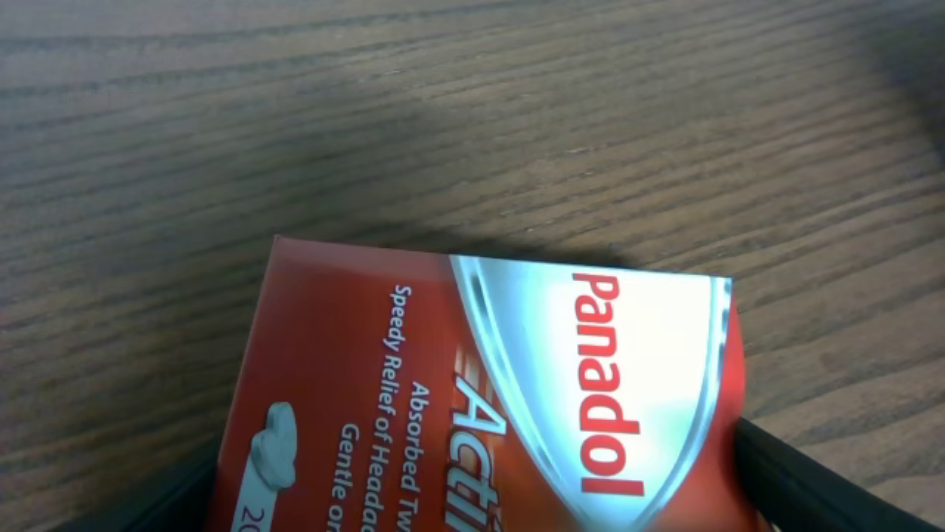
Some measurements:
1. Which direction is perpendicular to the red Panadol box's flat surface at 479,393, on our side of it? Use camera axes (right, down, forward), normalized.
(0.02, -0.36, -0.93)
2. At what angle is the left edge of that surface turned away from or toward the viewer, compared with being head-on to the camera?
2 deg toward
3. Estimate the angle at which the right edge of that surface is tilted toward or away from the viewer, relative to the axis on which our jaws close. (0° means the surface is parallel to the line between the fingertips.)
1 deg away
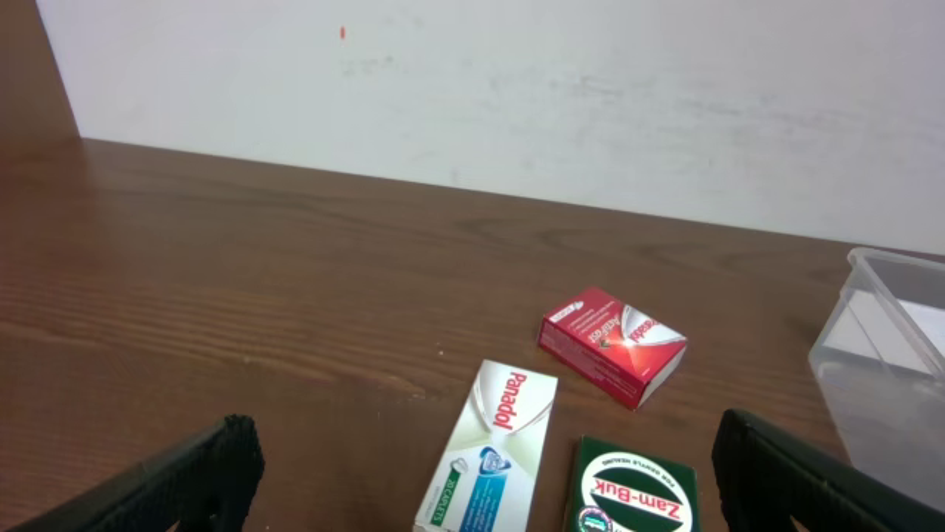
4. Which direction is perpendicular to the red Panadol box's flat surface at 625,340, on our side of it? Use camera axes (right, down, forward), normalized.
(0.09, -0.83, -0.55)
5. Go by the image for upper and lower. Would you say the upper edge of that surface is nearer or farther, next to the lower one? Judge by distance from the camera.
Farther
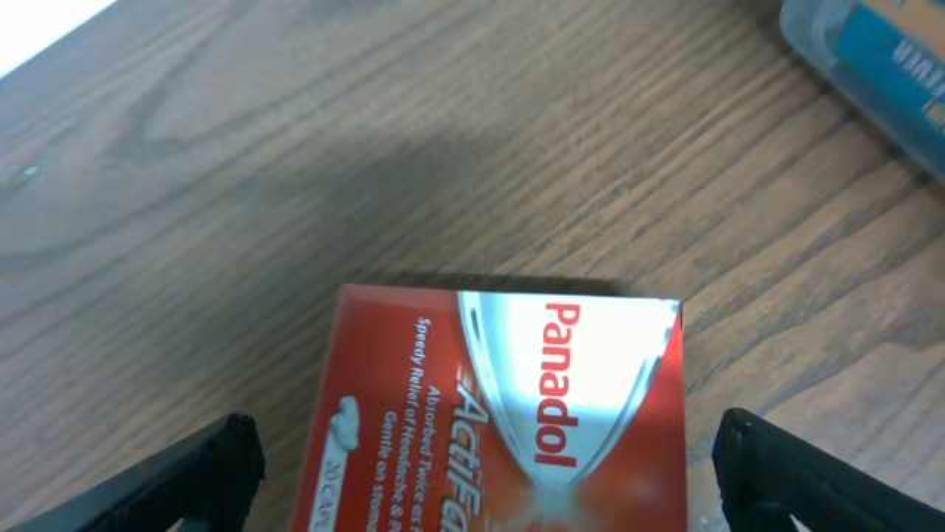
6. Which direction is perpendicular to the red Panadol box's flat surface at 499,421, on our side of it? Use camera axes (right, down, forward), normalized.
(-0.18, -0.38, -0.91)
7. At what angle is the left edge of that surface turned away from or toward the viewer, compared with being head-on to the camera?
7 deg away
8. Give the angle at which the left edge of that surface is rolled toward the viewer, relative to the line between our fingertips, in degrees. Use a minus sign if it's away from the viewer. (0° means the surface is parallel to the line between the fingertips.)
-10
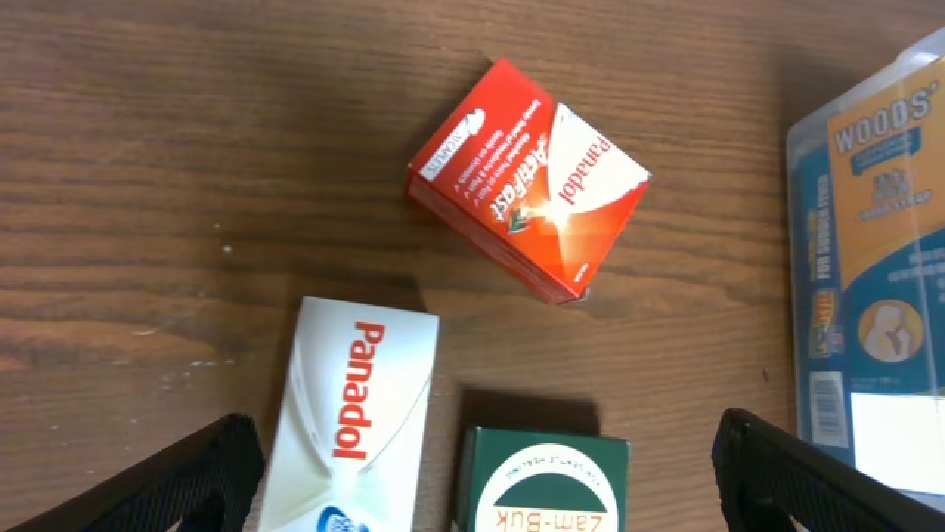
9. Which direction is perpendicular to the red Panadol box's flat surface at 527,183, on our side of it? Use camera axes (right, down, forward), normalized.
(0.24, -0.19, -0.95)
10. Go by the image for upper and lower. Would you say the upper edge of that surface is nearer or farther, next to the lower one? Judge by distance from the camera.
Farther
